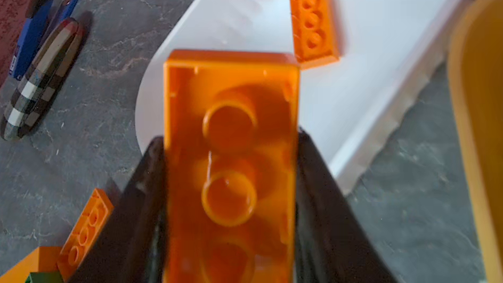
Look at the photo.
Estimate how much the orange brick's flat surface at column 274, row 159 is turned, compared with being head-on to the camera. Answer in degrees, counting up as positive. -26
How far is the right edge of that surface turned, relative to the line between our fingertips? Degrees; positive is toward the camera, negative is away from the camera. 4
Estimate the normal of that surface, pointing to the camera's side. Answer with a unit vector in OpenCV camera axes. [0.01, 0.41, -0.91]
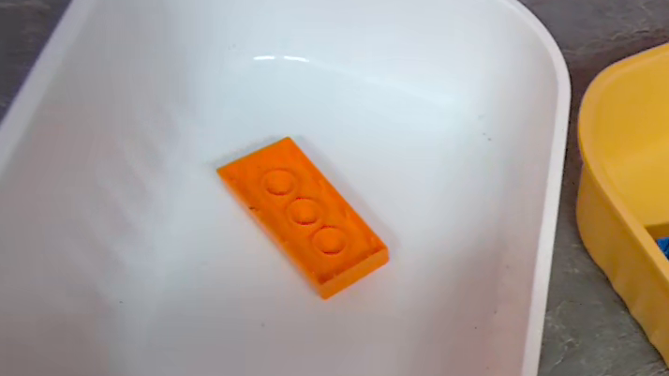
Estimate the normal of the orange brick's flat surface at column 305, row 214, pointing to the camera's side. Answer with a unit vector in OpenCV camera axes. [-0.07, -0.58, -0.81]
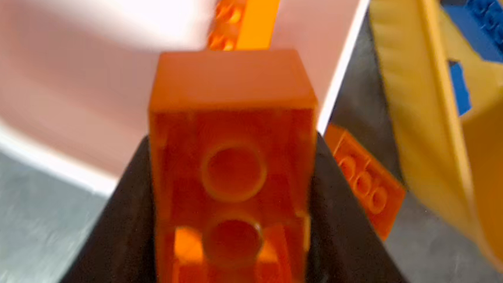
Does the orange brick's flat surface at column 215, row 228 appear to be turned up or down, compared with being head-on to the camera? Down
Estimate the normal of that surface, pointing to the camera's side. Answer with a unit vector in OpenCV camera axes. [0.10, 0.54, -0.83]
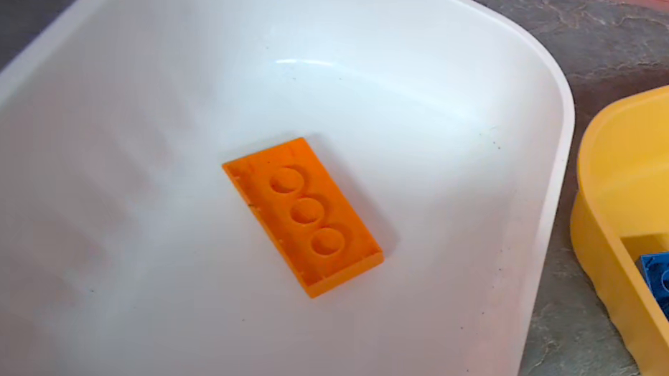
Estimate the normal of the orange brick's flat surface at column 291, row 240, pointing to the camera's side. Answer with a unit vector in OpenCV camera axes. [-0.10, -0.52, -0.85]
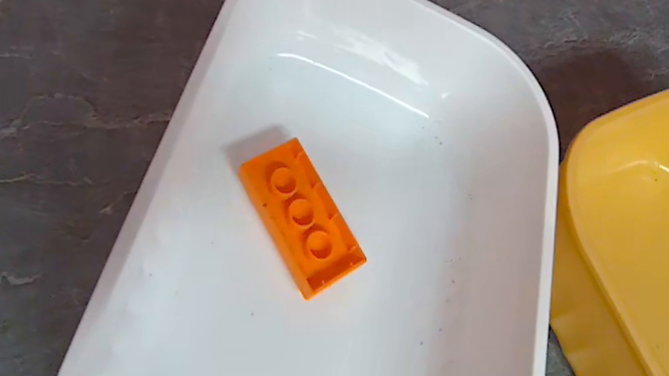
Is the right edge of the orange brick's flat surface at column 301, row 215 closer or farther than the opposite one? Farther
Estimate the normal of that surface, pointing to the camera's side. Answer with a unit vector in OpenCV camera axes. [0.32, -0.33, -0.89]
